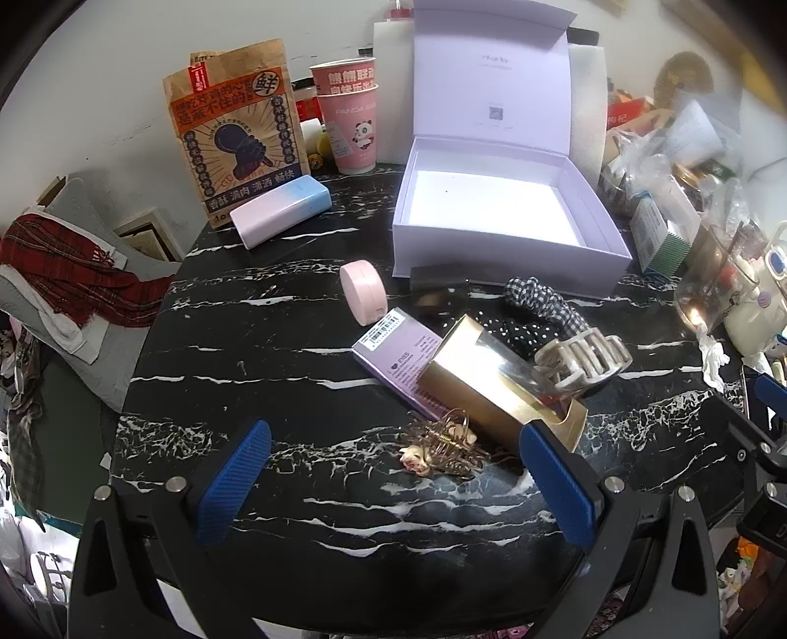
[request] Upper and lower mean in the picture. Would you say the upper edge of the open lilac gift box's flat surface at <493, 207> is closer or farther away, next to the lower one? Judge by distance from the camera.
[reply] Farther away.
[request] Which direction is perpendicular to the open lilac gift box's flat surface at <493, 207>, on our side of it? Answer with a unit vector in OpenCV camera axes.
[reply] (-0.05, -0.58, -0.81)
